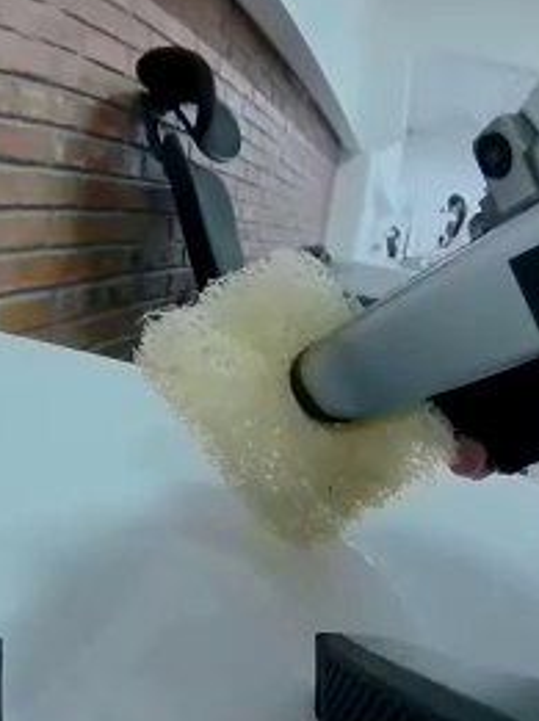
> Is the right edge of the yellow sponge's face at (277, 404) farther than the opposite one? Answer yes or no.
Yes
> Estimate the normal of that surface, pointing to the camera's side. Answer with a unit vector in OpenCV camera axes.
(0.27, -0.16, -0.95)
